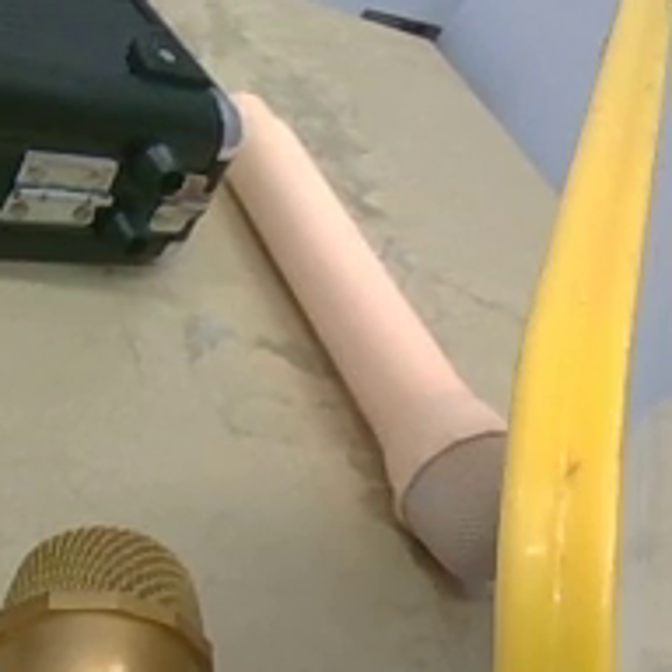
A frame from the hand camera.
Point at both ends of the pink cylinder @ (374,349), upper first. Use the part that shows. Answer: (229,96) and (504,575)
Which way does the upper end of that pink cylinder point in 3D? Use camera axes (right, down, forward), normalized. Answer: [-0.34, -0.62, 0.71]
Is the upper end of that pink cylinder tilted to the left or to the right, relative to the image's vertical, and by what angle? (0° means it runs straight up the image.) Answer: 30° left.
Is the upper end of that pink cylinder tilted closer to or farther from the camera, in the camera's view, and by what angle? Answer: 46° farther.
